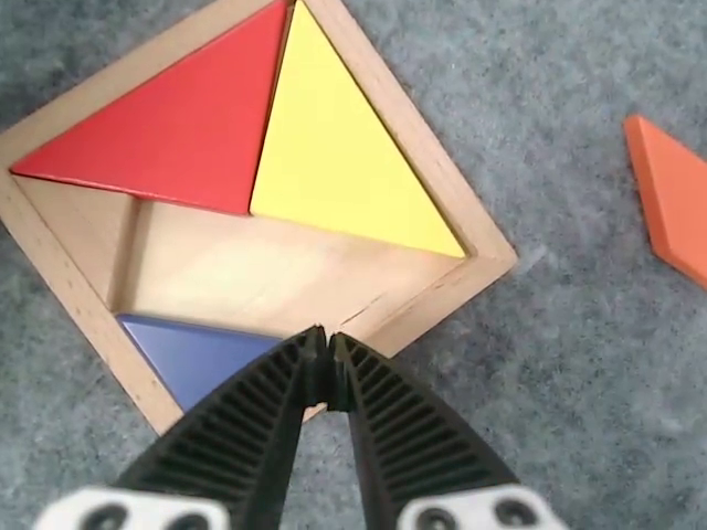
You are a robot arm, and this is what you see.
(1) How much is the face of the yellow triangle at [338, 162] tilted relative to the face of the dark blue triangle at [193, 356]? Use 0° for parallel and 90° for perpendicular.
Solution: 3 deg
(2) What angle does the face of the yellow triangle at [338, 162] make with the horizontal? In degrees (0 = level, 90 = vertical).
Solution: 2 deg
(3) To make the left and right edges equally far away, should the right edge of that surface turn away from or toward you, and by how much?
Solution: turn it toward me by 7 deg
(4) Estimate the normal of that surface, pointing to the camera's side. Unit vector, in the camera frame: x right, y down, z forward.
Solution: x=0.15, y=-0.04, z=-0.99
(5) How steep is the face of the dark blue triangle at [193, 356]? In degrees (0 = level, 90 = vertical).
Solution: 2 deg
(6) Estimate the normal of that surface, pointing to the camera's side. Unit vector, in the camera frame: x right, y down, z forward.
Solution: x=0.12, y=-0.09, z=-0.99
